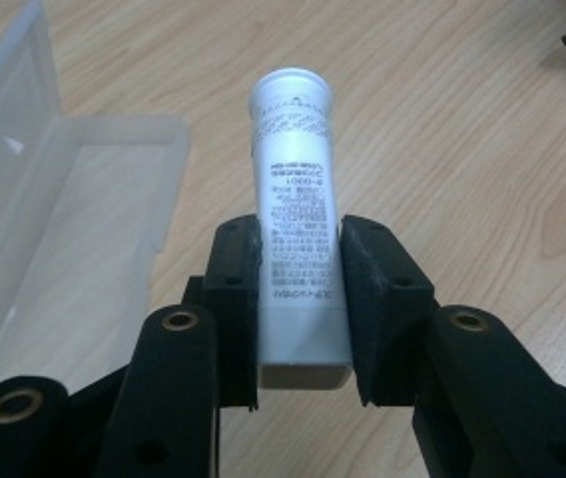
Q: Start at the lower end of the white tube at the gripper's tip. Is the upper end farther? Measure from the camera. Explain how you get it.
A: Ends: upper (284, 69); lower (310, 388)
Axis, lower to upper (right, down, forward): (-0.06, -0.91, 0.42)
Result: yep
